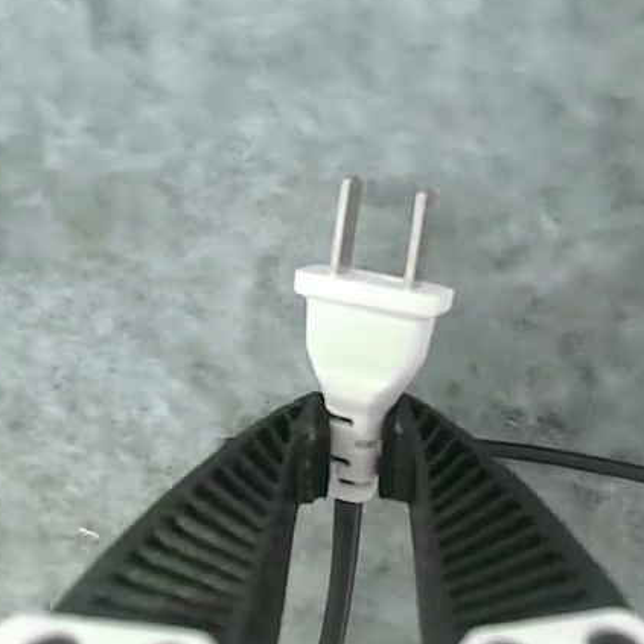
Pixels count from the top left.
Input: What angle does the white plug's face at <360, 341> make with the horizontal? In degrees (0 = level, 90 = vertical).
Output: 19 degrees
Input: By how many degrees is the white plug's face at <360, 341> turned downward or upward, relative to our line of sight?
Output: 24 degrees down
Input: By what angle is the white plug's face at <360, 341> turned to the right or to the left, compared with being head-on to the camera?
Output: 16 degrees left
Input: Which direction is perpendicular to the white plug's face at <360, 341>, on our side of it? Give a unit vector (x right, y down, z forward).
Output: x=-0.30, y=0.36, z=-0.88
